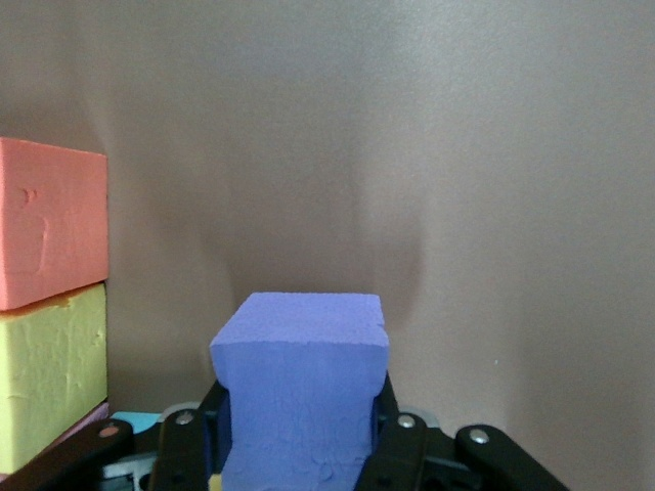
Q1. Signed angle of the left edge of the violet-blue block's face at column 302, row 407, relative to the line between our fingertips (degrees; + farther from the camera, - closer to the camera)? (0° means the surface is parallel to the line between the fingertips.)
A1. 2

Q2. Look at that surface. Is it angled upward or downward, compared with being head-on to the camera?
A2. downward

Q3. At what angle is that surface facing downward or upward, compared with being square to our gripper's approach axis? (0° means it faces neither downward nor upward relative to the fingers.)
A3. downward by 5°

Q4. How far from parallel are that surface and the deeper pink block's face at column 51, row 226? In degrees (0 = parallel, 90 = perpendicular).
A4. 88°

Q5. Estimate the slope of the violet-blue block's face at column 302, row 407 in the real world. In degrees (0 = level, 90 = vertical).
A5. 3°

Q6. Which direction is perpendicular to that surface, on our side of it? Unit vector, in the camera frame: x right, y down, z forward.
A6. [-0.04, 0.17, -0.98]

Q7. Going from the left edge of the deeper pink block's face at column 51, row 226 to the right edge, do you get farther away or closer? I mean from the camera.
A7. farther away

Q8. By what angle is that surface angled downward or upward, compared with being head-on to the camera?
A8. downward by 4°

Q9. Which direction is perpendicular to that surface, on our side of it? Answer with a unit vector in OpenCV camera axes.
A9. [1.00, 0.06, -0.06]

